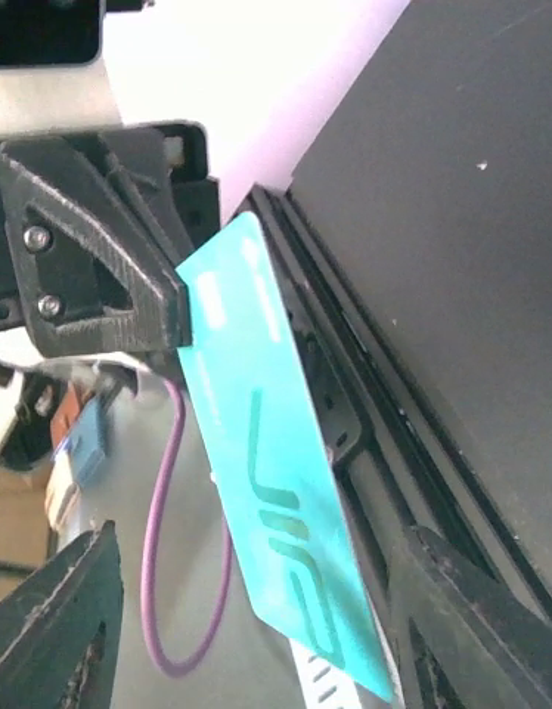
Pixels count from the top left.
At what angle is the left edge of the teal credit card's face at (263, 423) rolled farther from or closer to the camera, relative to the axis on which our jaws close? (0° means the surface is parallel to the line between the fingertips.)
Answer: farther by 57°
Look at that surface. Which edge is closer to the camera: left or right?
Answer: right
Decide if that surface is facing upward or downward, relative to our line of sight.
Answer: down
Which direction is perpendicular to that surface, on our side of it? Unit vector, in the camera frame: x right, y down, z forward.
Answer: [-0.81, 0.25, -0.53]
